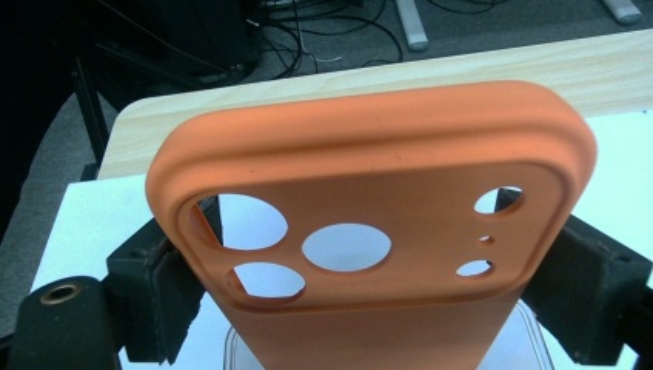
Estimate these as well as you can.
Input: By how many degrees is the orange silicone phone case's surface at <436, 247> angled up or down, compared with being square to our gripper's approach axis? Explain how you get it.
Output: Normal (right, down, forward): [0.00, 0.67, -0.74]
Fingers: [0.00, -0.30, 0.95]
Result: 24° down.
